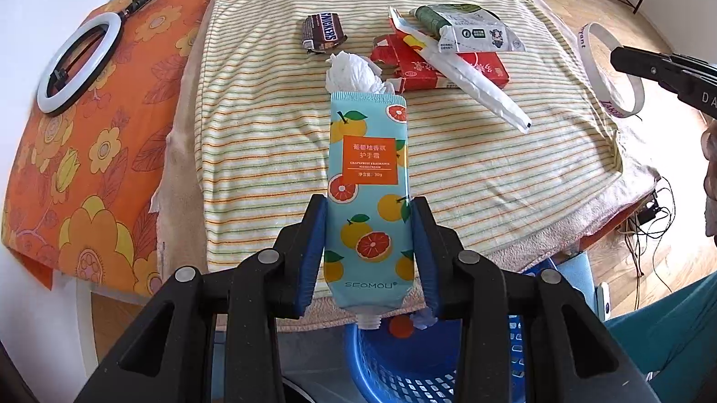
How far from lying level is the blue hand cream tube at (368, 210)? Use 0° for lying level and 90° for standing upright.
7 deg
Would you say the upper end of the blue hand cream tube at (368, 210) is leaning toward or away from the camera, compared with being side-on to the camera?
away from the camera
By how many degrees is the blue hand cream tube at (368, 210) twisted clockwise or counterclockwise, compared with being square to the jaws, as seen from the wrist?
0 deg
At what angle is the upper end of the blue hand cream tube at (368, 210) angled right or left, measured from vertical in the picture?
0 deg
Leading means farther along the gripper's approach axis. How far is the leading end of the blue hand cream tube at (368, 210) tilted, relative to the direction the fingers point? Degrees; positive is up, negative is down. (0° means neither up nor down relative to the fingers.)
49
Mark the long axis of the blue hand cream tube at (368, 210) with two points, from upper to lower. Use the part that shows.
(368, 90) and (369, 329)
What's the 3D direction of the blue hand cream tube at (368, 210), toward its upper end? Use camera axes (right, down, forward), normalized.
(0.01, -0.98, 0.20)
